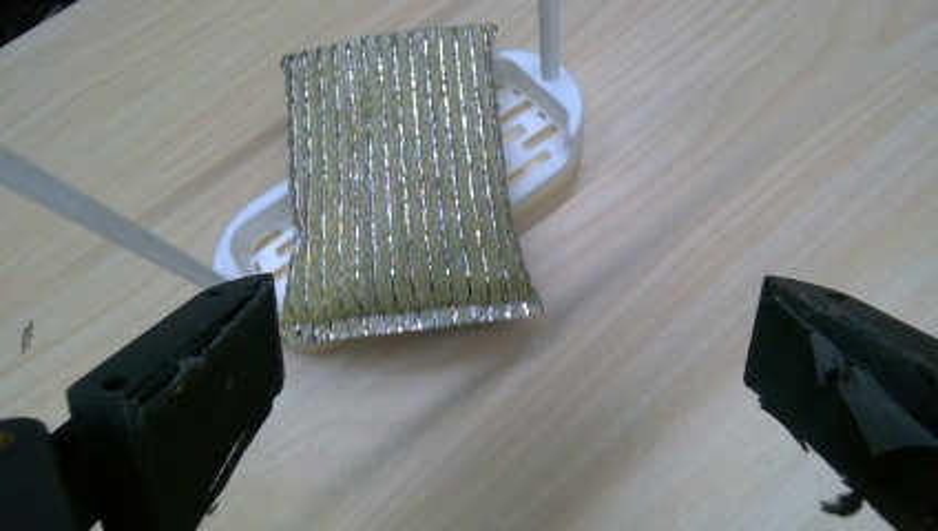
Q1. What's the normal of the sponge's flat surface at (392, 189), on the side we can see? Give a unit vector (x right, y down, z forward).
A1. (-0.08, -0.32, -0.94)

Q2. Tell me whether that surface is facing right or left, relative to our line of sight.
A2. Left.

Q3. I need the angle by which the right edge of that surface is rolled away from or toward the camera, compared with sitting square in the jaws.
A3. Toward the camera by 5 degrees.

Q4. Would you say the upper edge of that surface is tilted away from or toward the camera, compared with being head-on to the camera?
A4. Away from the camera.

